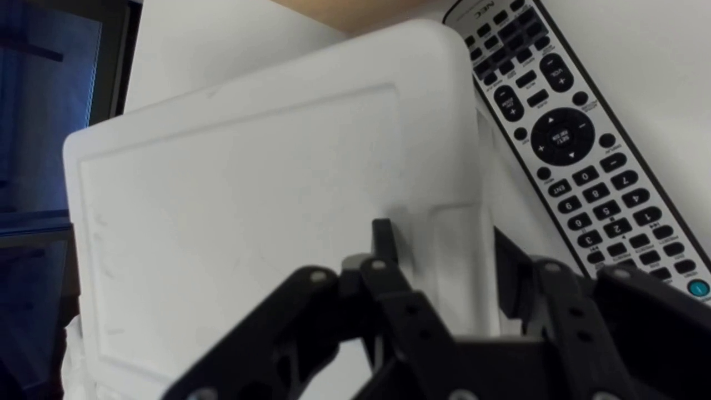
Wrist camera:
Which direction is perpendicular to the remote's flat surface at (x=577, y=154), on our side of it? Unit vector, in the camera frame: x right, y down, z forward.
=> x=-0.57, y=0.06, z=-0.82
